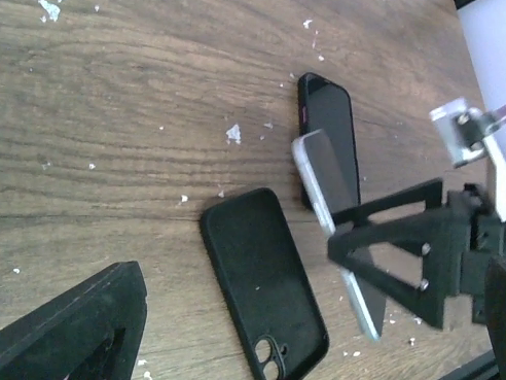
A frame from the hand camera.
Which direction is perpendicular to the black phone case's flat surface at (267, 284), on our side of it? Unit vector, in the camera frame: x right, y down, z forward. [0.58, -0.21, -0.79]
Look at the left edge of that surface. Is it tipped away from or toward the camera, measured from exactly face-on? toward the camera
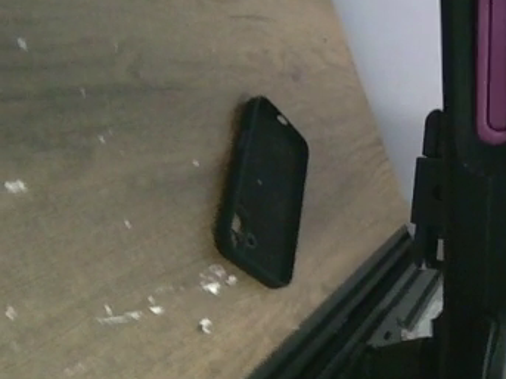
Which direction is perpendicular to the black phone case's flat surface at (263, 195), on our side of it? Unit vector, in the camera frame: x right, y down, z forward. [0.80, -0.23, -0.55]
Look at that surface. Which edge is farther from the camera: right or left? the right edge
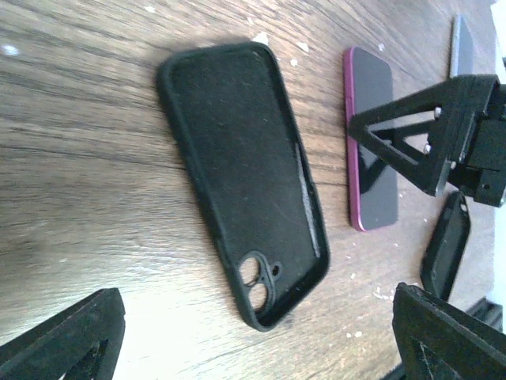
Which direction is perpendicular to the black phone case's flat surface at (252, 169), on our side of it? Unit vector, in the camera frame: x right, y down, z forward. [0.67, 0.00, -0.74]
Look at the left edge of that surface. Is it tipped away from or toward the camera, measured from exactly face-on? toward the camera
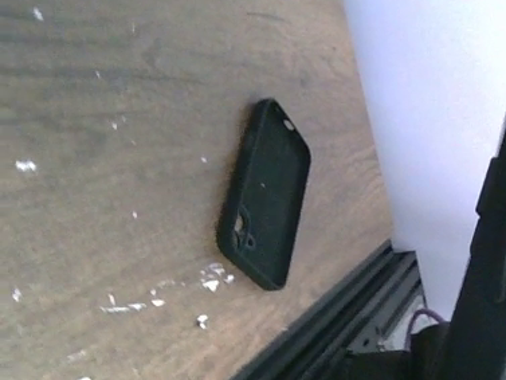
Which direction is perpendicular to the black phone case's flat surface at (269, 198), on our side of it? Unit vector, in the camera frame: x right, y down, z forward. [0.82, -0.17, -0.55]
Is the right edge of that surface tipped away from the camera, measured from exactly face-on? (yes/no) yes
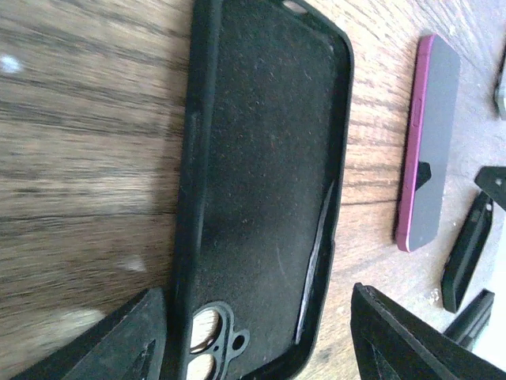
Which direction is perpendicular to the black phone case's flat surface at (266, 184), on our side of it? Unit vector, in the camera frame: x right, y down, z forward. [0.68, 0.16, -0.72]
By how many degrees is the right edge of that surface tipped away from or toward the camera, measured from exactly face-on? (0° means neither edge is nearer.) away from the camera by 45 degrees
